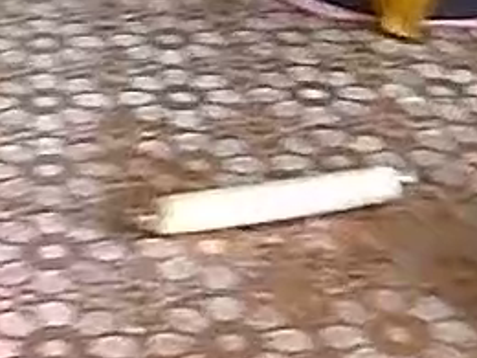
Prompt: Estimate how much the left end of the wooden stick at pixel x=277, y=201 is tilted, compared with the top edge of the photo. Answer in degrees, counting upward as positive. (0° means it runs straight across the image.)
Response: -8

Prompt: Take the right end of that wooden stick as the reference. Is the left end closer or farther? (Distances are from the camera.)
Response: Closer

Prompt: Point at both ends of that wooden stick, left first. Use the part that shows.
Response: x=148, y=220 and x=406, y=182

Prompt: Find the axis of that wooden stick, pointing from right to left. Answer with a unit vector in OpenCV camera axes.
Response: [-0.94, 0.12, -0.31]

